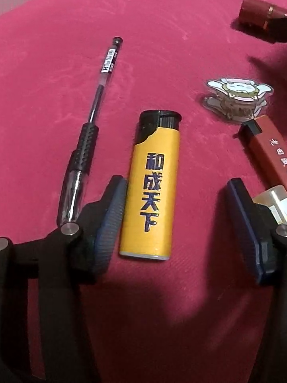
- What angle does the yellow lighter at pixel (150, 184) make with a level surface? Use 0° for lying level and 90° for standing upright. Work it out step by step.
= Ends: upper (156, 109); lower (145, 258)
Axis, lower to upper (right, down, forward): [0.08, -0.96, 0.28]
Up: [-0.10, -0.30, -0.95]
Result: 1 degree
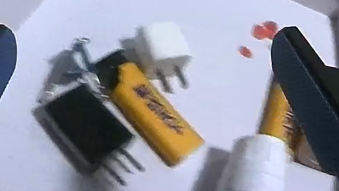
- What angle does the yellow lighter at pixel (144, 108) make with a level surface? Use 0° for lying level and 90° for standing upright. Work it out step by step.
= Ends: lower (187, 157); upper (103, 57)
Axis, upper to lower (right, down, forward): [0.64, 0.75, -0.18]
Up: [0.29, -0.49, -0.82]
Result: 2 degrees
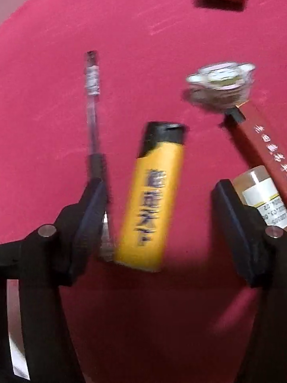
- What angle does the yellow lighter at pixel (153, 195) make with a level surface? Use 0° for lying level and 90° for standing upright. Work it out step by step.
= Ends: lower (137, 269); upper (168, 121)
Axis, upper to lower (right, down, forward): [-0.21, 0.97, -0.13]
Up: [-0.22, -0.17, -0.96]
Result: 0 degrees
